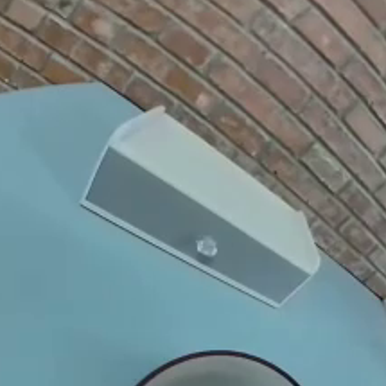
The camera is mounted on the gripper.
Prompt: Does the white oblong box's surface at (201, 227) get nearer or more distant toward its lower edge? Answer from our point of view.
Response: more distant

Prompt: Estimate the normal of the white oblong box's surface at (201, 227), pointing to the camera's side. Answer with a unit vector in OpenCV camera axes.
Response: [-0.15, 0.37, -0.92]

